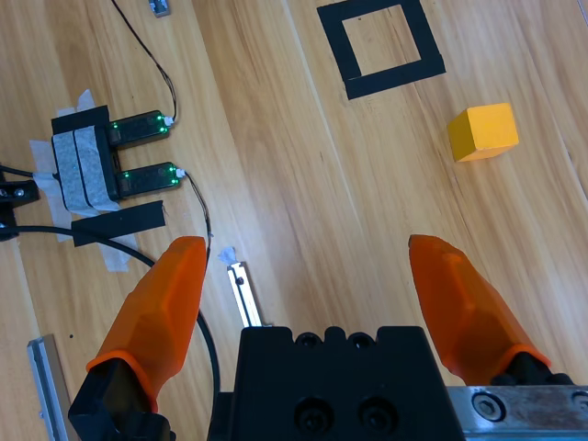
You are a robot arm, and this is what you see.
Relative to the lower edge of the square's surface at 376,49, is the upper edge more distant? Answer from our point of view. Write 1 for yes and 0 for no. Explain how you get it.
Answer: Normal (right, down, forward): (0.01, -0.11, -0.99)
Result: 1
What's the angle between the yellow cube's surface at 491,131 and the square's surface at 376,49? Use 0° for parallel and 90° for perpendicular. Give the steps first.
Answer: Normal (right, down, forward): (0.00, -0.09, -1.00)
Other normal: (0.01, -0.11, -0.99)
Result: 1°
